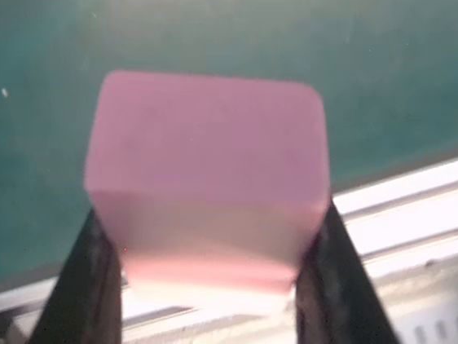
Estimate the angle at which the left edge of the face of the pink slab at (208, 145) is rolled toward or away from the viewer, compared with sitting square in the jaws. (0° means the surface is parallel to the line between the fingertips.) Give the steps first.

Normal (right, down, forward): [0.04, -0.25, -0.97]
Line between the fingertips: [1.00, -0.02, 0.07]
Result: 1 degree away from the viewer

